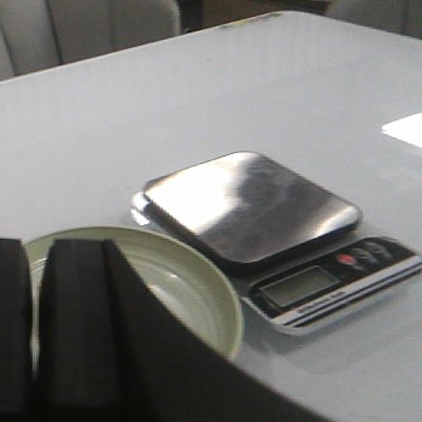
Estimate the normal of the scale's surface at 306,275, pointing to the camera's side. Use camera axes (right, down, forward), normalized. [0.12, -0.78, -0.62]
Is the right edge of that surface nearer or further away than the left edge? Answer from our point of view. further away
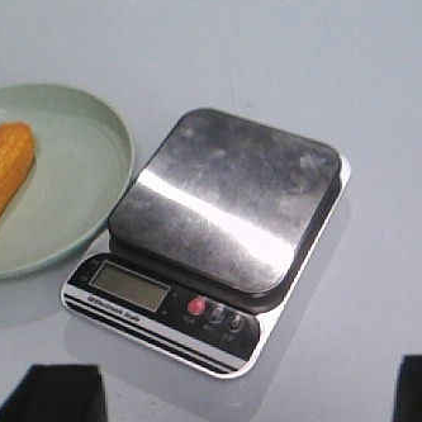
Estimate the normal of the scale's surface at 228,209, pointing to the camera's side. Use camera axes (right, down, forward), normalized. [-0.09, -0.62, -0.78]
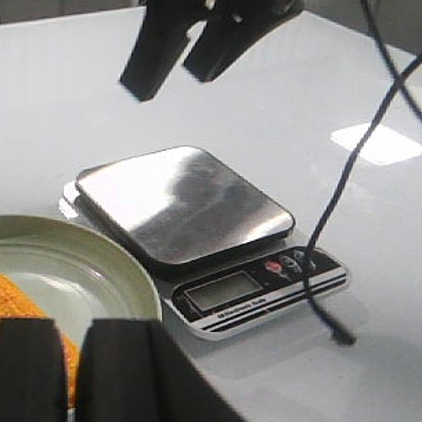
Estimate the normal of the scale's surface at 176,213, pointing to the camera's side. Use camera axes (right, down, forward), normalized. [0.18, -0.82, -0.54]
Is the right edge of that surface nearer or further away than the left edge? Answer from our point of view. further away
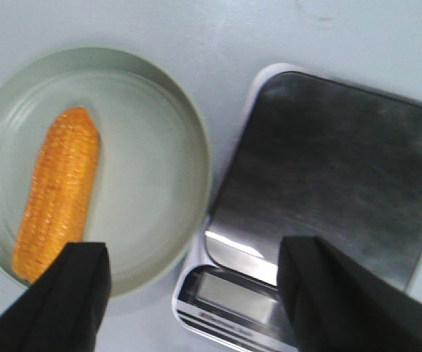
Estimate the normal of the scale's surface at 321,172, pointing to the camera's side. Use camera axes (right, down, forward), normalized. [-0.07, 0.04, -1.00]
